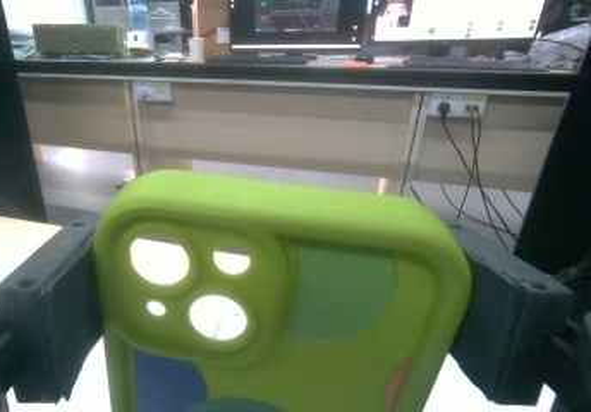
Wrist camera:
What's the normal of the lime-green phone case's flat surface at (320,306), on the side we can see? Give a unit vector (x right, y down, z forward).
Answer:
x=0.06, y=0.32, z=-0.95
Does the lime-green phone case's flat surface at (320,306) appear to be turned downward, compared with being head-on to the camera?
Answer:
yes
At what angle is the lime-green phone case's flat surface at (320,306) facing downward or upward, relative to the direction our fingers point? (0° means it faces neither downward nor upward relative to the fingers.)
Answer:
1 degree downward
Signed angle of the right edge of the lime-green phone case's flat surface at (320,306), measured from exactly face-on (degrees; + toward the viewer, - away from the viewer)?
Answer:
-7
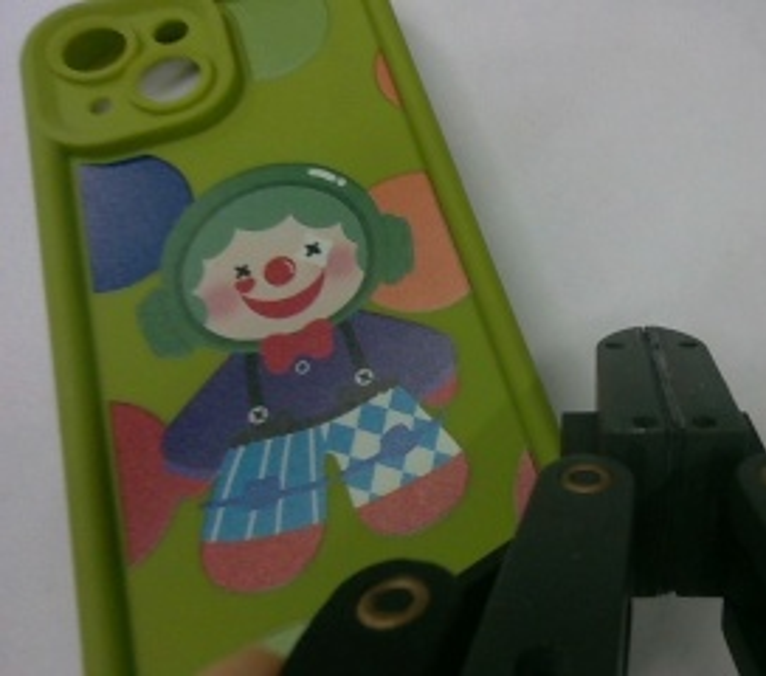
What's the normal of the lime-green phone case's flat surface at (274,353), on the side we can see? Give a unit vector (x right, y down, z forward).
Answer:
x=-0.28, y=-0.35, z=-0.89
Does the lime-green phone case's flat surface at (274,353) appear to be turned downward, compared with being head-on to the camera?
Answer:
no
